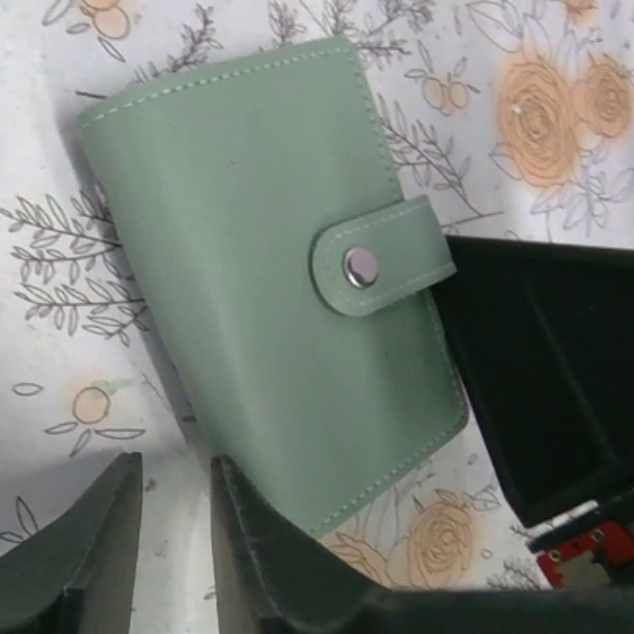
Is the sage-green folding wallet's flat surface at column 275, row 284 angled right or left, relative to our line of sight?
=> right
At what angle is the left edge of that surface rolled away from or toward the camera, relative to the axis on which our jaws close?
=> 28 degrees toward the camera
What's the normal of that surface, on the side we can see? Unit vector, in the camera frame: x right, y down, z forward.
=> x=0.63, y=-0.11, z=-0.77
